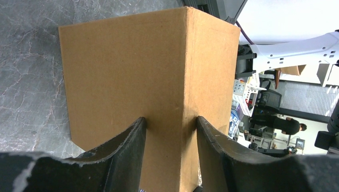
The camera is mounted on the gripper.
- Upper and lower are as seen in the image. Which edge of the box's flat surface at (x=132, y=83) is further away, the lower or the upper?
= The lower edge.
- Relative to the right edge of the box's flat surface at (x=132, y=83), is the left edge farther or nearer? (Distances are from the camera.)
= Farther.
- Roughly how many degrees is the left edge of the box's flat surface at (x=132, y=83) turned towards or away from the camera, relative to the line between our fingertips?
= 38 degrees away from the camera.
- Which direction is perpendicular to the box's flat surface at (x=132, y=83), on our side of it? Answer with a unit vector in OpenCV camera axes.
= (-0.62, 0.18, -0.76)
